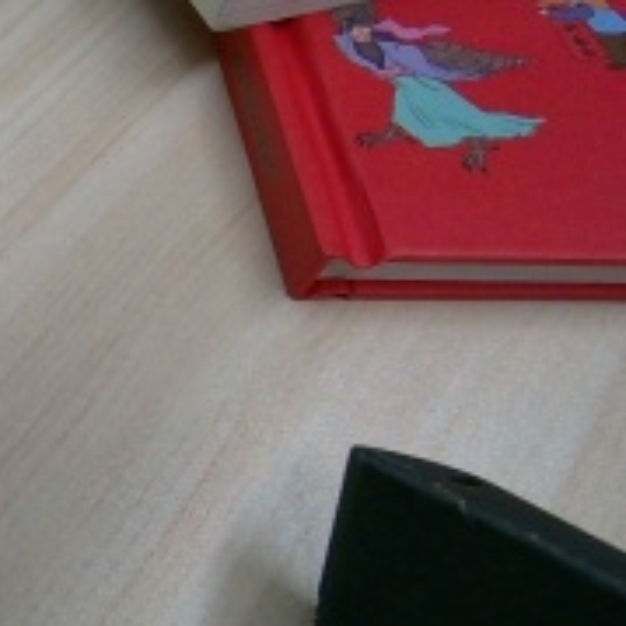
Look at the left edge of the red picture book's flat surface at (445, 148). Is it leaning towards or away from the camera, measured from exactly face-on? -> towards
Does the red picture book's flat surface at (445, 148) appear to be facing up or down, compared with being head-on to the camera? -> up
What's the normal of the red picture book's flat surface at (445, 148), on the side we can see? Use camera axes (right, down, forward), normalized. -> (0.41, -0.55, -0.73)
